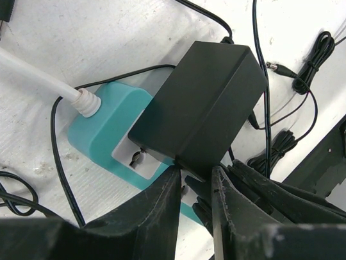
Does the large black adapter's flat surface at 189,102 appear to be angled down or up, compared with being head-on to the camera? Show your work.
Normal (right, down, forward): (-0.48, -0.46, -0.75)
Result: Up

